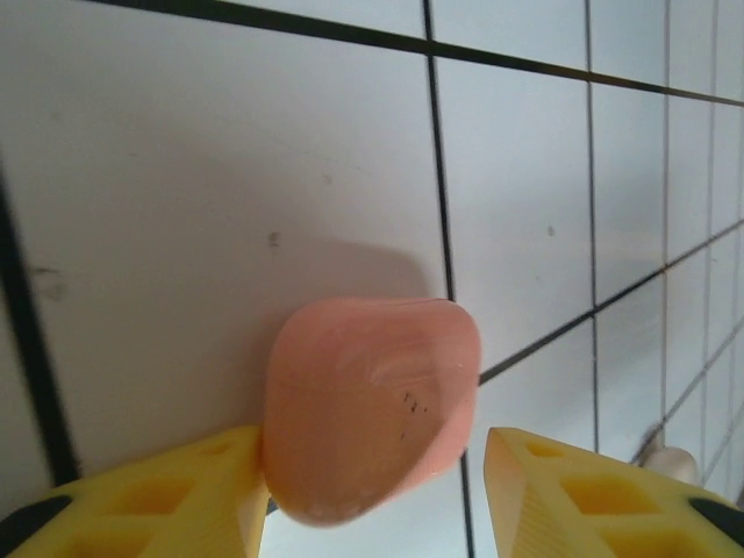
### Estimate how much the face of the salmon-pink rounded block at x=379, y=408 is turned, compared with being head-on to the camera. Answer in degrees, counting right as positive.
42

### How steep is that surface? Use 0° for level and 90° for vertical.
6 degrees

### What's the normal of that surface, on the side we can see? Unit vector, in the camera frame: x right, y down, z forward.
x=0.64, y=-0.04, z=-0.76

